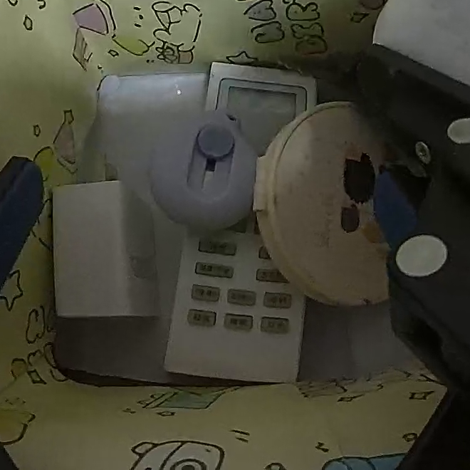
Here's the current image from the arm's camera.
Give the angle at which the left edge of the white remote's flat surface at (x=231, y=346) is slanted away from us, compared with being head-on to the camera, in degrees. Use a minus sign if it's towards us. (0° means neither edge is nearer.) -4
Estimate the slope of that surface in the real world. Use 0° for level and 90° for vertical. 6°
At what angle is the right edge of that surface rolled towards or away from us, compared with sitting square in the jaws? 0°
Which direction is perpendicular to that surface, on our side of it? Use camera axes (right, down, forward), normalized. (0.08, -0.15, -0.98)
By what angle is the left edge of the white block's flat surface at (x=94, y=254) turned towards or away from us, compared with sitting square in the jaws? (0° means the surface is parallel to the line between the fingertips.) Away from us by 5°
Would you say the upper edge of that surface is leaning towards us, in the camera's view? No
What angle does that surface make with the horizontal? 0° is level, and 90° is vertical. 1°
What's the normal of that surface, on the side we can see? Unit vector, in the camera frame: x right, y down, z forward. (-0.01, -0.17, -0.99)
